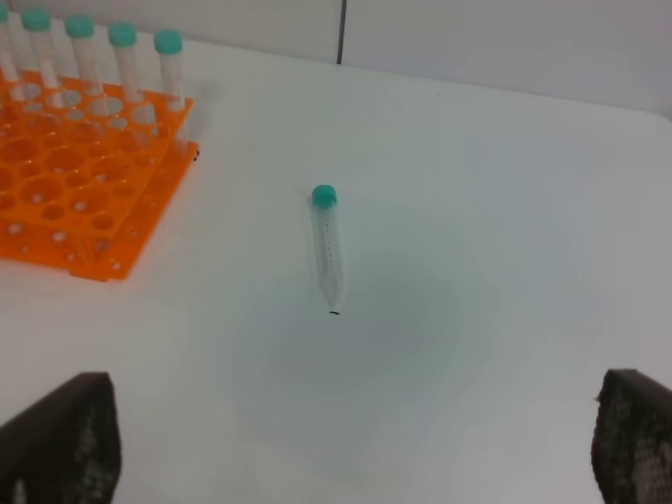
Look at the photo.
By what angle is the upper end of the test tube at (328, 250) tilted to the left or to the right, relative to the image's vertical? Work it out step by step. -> Ends: upper (321, 185); lower (336, 314)
Result: 6° left.
